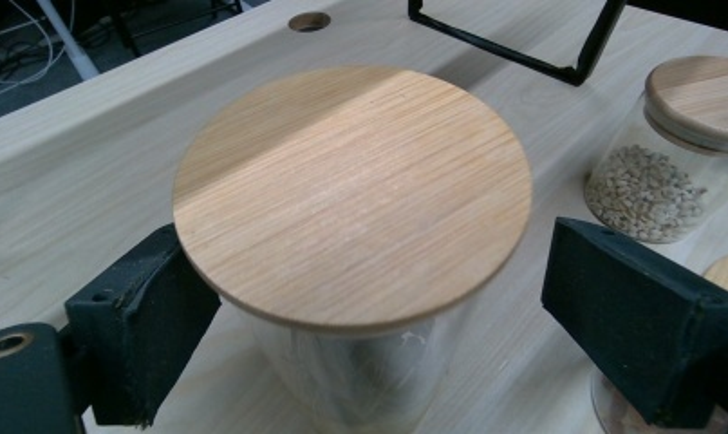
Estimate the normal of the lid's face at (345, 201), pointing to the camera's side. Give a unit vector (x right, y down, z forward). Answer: [-0.03, -0.61, -0.79]
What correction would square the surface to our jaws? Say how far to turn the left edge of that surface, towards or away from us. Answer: turn it 4° towards us
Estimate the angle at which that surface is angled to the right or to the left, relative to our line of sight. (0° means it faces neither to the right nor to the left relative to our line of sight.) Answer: 5° left
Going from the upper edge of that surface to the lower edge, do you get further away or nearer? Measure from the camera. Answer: nearer
